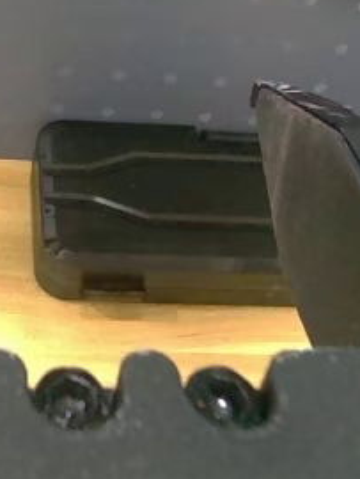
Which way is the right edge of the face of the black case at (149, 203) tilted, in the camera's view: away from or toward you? Away from me
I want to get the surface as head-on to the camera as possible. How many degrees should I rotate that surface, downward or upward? Turn it downward by 35 degrees
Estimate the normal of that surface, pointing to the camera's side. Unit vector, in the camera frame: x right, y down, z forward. x=0.28, y=-0.52, z=-0.81
